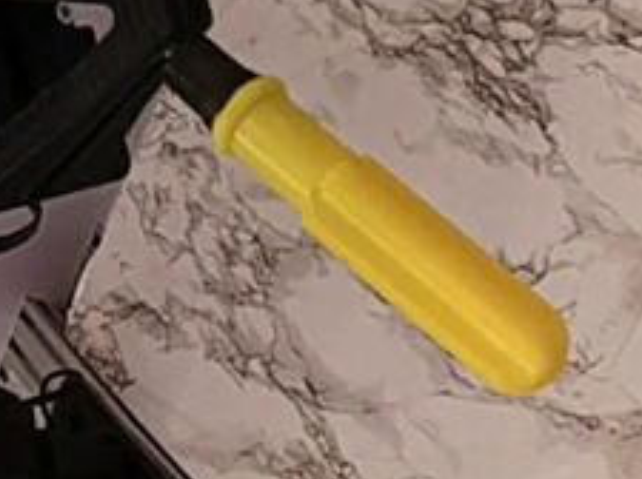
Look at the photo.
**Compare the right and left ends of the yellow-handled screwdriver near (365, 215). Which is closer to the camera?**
right

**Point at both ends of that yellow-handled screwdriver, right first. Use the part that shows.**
(555, 377) and (177, 49)

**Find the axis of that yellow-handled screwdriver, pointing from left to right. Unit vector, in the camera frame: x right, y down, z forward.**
(0.72, 0.65, -0.25)

